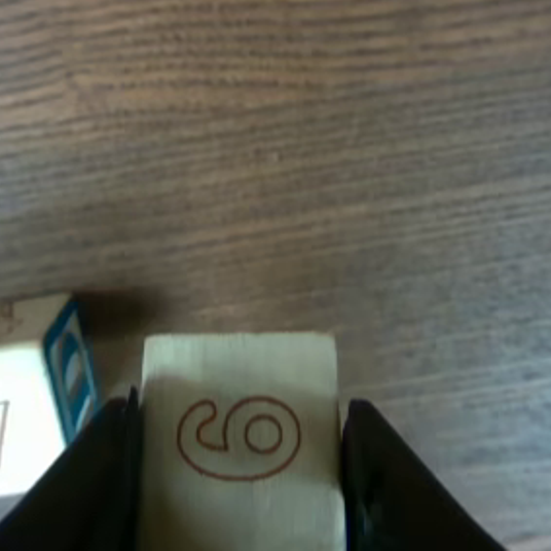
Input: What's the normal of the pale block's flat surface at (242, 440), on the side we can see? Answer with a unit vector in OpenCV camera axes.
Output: (0.01, -0.24, -0.97)
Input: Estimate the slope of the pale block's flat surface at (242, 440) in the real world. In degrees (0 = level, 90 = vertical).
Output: 31 degrees
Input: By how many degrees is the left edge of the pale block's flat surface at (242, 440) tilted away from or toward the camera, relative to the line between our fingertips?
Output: away from the camera by 2 degrees
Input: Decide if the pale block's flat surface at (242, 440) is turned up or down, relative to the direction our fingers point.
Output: up
